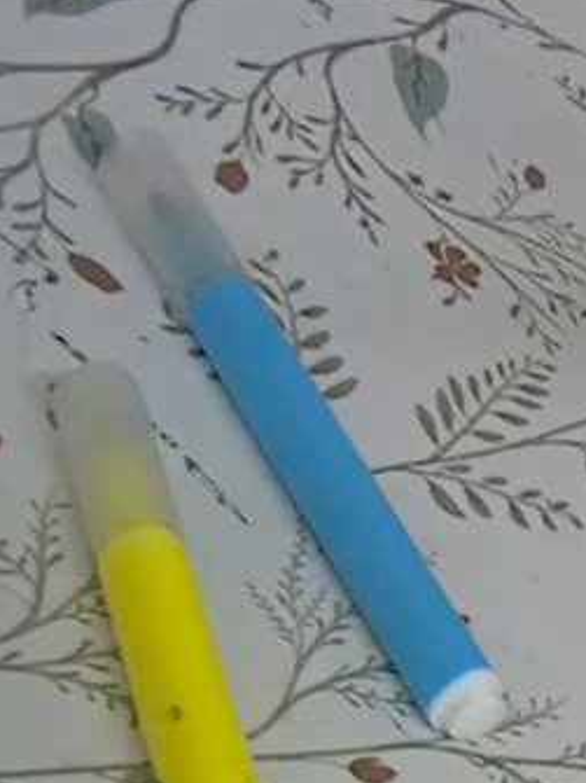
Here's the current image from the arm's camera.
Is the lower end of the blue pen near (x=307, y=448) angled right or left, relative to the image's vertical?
Right

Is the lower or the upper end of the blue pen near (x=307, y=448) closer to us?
The lower end

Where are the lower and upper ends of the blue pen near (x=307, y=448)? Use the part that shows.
(x=478, y=731) and (x=103, y=108)

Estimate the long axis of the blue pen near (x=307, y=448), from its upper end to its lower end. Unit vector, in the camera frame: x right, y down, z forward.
[0.38, 0.66, -0.65]

